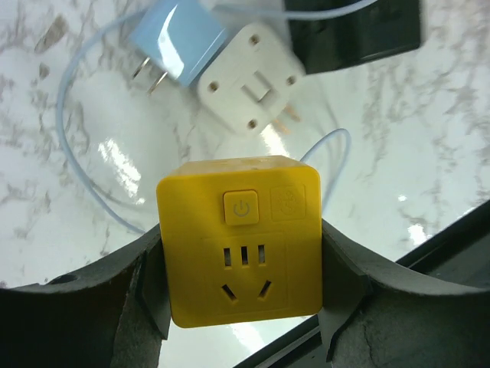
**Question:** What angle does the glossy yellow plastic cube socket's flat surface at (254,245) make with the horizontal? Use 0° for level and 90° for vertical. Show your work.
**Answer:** Normal (right, down, forward): (0.06, 0.12, -0.99)
Up: (0.23, 0.27, -0.93)
Result: 14°

